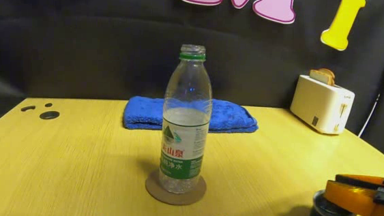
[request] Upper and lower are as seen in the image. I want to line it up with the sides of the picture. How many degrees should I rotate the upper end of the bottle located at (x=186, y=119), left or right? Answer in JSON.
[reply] {"turn": "left", "degrees": 7}
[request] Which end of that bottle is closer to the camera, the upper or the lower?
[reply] the upper end
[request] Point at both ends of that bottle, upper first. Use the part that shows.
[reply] (x=194, y=45) and (x=175, y=193)
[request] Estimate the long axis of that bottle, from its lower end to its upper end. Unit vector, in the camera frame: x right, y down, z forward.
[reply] x=0.11, y=-0.96, z=-0.27
